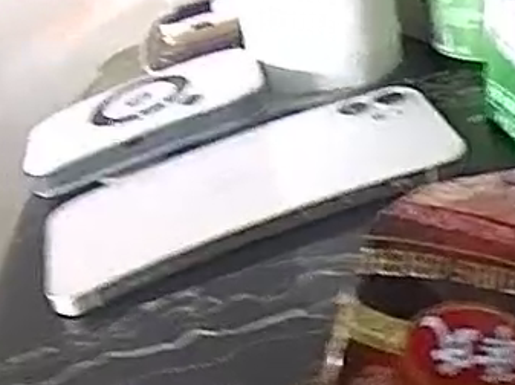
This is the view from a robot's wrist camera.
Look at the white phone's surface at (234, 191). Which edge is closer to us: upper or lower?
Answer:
lower
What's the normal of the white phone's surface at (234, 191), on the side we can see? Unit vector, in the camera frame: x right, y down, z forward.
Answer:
x=-0.26, y=-0.82, z=-0.50
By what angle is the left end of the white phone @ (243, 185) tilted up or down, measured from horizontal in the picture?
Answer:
21 degrees down
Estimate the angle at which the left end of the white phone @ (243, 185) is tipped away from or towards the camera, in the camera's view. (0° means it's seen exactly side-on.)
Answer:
3 degrees towards
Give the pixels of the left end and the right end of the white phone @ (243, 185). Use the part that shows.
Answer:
(39, 276) and (456, 115)
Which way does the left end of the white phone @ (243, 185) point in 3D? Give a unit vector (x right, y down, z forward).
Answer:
x=-0.94, y=0.34, z=-0.06
